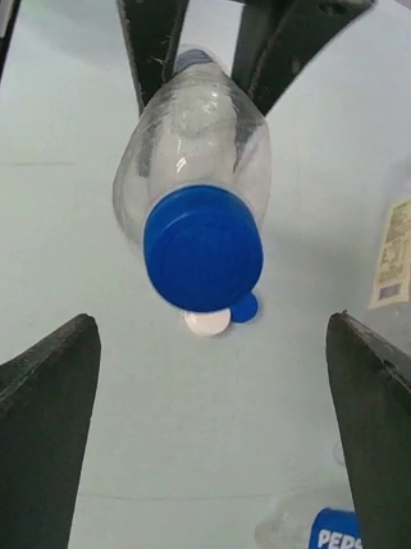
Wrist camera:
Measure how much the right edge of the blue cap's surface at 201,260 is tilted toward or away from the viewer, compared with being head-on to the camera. away by 4 degrees
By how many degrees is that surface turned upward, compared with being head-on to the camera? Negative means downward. -20
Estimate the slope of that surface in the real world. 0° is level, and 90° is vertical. 44 degrees
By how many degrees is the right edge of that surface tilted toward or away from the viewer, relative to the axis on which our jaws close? away by 6 degrees
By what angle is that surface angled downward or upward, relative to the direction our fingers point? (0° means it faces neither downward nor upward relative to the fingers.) up by 30 degrees
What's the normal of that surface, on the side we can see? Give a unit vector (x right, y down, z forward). x=0.08, y=0.37, z=-0.93
